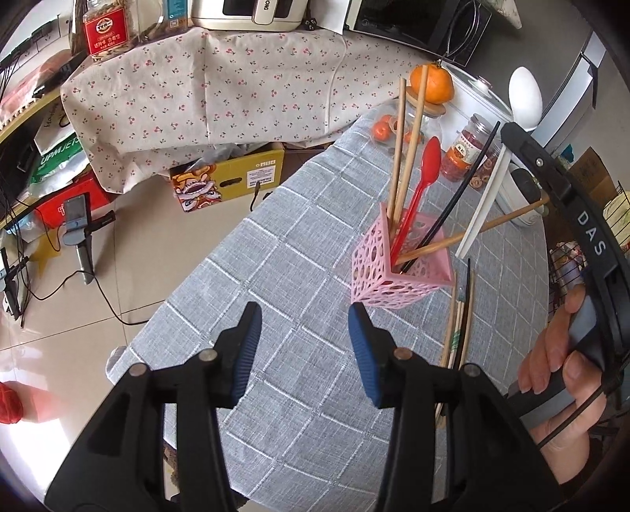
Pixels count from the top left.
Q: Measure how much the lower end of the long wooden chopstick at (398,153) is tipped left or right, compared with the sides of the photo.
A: 6° left
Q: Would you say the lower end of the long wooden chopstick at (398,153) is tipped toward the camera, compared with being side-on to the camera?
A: no
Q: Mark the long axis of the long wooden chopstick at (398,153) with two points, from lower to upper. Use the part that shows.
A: (386,229) and (403,76)
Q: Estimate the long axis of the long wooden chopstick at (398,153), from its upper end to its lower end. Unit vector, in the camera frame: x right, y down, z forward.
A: (-0.03, 0.83, 0.56)
